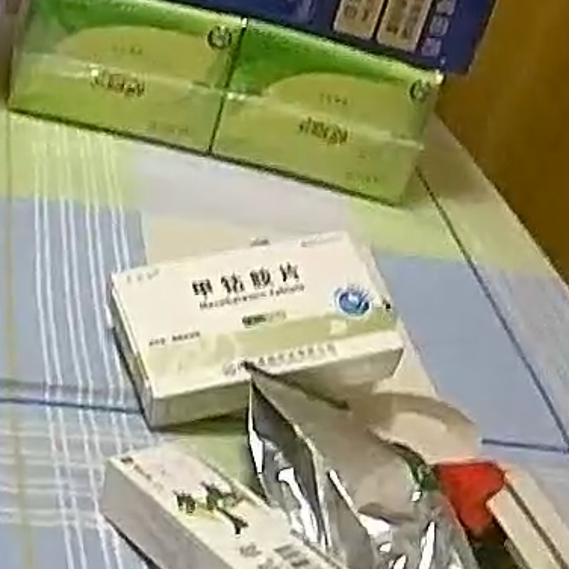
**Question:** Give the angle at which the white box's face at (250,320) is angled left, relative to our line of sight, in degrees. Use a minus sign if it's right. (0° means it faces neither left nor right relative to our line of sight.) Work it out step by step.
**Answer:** Normal (right, down, forward): [0.16, -0.63, -0.76]
Result: -10

